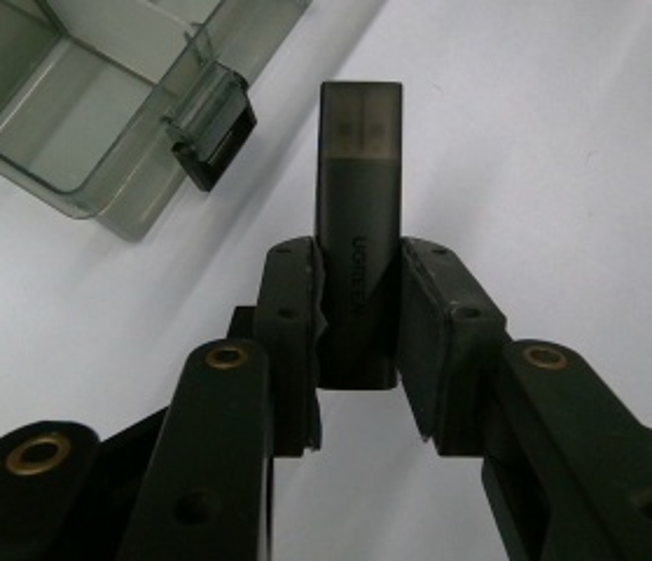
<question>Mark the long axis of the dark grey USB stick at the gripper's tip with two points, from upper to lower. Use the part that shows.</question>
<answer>(359,82) and (359,389)</answer>
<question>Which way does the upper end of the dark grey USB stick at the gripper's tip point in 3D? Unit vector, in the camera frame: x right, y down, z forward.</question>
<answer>[-0.01, -1.00, -0.09]</answer>
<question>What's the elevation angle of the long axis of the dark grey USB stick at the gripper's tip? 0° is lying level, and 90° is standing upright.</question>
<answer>17 deg</answer>
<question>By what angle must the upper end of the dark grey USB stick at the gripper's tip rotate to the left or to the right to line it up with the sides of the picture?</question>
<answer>0 deg</answer>
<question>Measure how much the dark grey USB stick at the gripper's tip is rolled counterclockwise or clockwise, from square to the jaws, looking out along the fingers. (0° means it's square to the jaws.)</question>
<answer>counterclockwise by 1 deg</answer>
